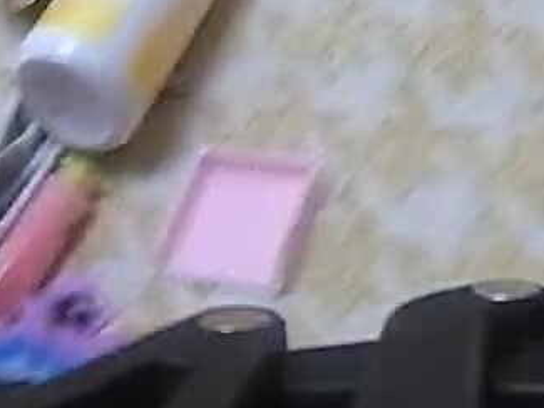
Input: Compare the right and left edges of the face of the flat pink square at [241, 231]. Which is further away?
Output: left
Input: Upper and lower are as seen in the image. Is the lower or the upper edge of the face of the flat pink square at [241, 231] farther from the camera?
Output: upper
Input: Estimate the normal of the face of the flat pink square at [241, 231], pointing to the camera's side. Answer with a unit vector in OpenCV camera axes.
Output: (-0.35, -0.57, -0.74)
